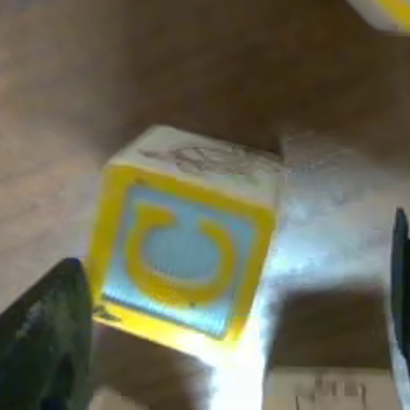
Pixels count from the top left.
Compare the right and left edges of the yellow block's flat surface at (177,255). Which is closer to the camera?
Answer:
The right edge.
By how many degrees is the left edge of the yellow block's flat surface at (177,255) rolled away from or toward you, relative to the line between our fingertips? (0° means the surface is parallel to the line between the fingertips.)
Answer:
9° away from me.
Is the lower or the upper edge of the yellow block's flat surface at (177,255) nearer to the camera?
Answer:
The upper edge.
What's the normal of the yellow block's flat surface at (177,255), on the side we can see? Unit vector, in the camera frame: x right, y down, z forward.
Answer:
[-0.20, 0.22, -0.96]
